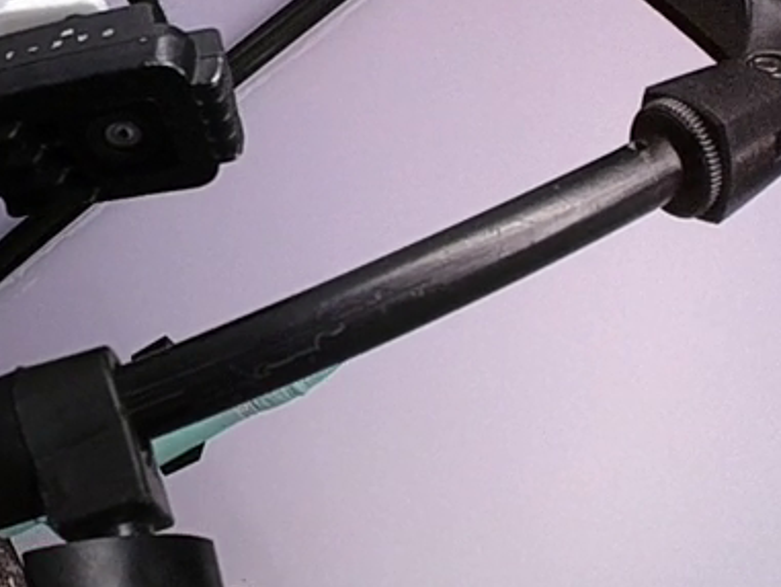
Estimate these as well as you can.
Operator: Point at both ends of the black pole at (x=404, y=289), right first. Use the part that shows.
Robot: (x=676, y=151) and (x=126, y=410)
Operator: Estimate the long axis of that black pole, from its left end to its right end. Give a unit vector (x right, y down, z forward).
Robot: [0.87, -0.39, 0.29]
